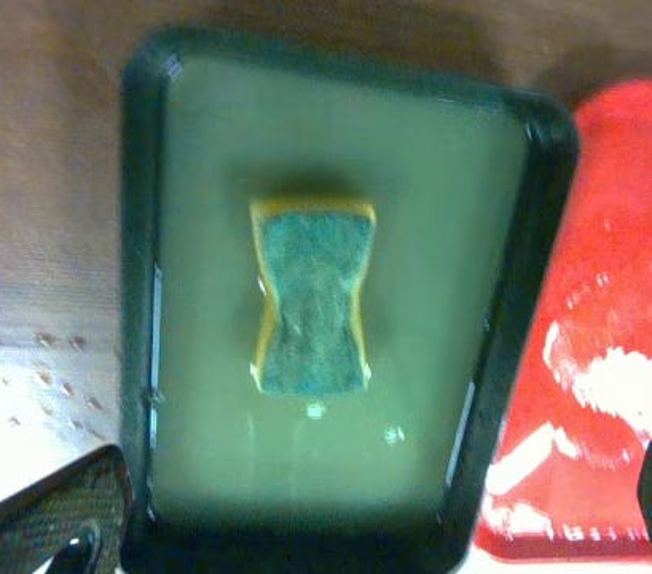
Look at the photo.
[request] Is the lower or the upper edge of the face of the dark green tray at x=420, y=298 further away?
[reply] lower
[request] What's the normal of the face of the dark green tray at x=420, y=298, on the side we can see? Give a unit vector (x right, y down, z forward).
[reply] (0.05, 0.32, -0.94)
